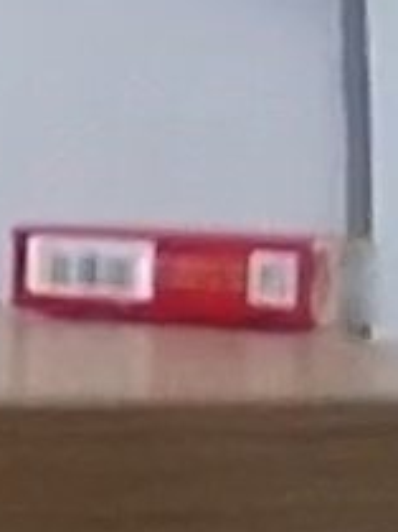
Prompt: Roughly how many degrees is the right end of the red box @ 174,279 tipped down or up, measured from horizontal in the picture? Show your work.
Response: Ends: right 334,291; left 12,268
Result: down by 4 deg

